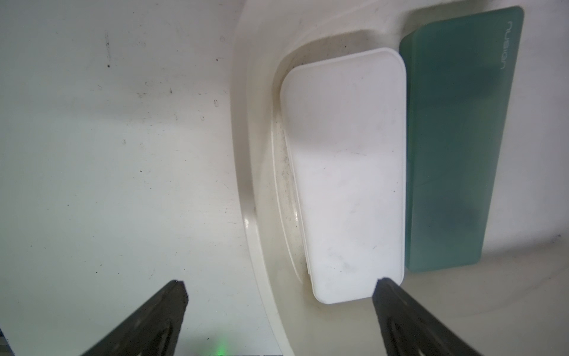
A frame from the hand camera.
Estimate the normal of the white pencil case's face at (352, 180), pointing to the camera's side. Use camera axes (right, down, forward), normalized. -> (0.06, 0.30, -0.95)
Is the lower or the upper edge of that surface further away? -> The lower edge
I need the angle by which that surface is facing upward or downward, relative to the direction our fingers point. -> 10 degrees upward
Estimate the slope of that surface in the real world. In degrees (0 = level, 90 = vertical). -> 2 degrees
